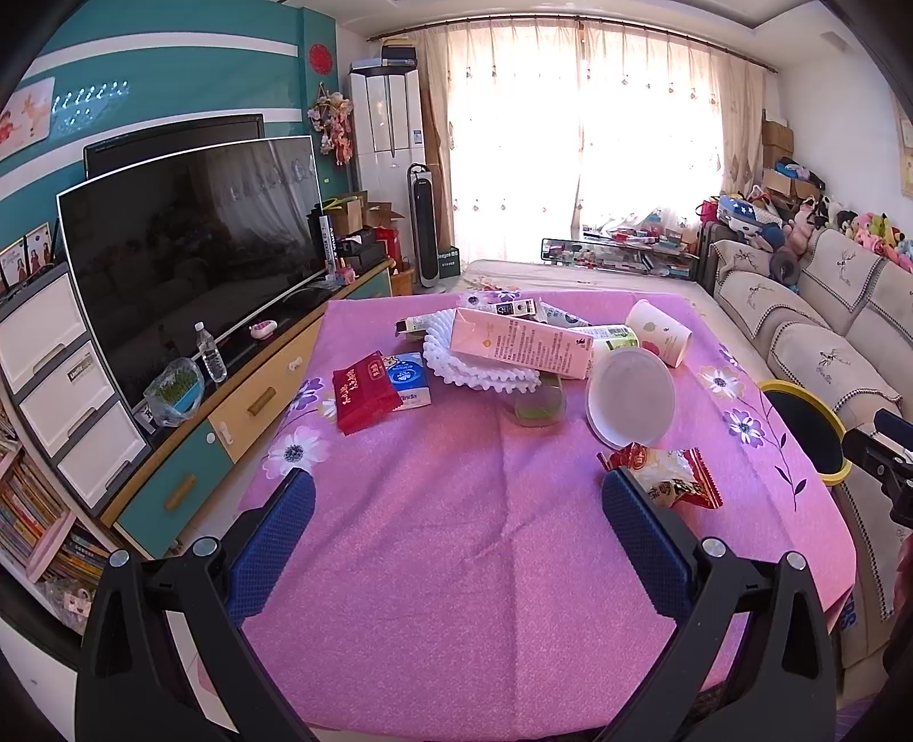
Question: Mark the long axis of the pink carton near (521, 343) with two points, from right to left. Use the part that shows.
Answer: (589, 360) and (452, 327)

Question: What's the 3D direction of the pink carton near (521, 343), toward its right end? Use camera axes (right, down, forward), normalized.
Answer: (0.95, 0.23, -0.18)

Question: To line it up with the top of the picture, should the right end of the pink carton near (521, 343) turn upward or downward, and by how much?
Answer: Turn it up by 13°.

